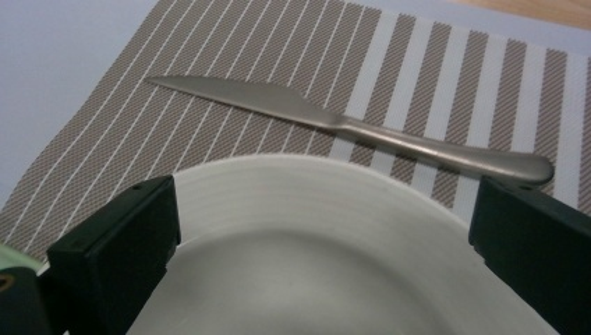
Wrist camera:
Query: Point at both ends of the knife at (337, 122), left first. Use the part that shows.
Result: (149, 67) and (549, 184)
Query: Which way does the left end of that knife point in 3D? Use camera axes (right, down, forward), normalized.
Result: (-0.93, -0.31, 0.18)
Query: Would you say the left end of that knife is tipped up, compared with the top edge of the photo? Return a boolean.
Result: True
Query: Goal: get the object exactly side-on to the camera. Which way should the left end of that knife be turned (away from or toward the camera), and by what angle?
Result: Turn it toward the camera by 8°.
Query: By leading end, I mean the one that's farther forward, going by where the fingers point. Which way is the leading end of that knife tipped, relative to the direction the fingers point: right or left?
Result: Left.
